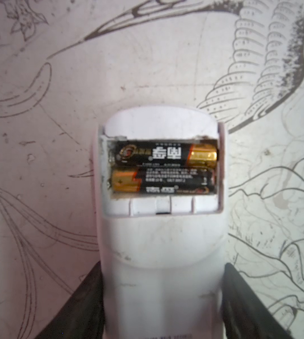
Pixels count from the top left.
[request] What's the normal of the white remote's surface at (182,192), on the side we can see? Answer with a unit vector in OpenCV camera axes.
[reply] [-0.02, 0.07, -1.00]
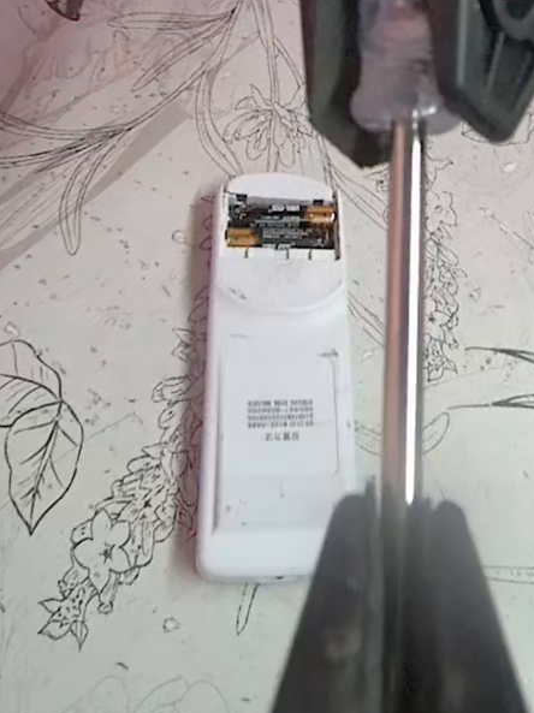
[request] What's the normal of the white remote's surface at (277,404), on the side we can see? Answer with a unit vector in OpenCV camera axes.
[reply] [0.10, -0.39, -0.92]
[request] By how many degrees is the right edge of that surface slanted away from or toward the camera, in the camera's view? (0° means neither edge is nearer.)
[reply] away from the camera by 7 degrees
